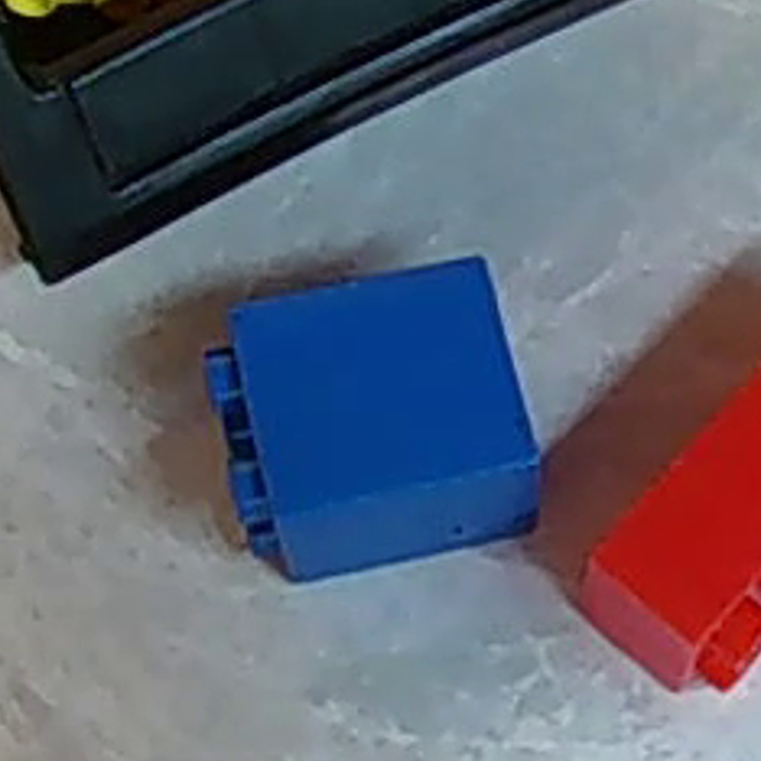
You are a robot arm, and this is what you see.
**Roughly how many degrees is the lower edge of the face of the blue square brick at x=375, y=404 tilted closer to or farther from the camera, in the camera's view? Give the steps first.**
Normal (right, down, forward): [-0.05, -0.34, -0.94]
Result: Closer by 19 degrees

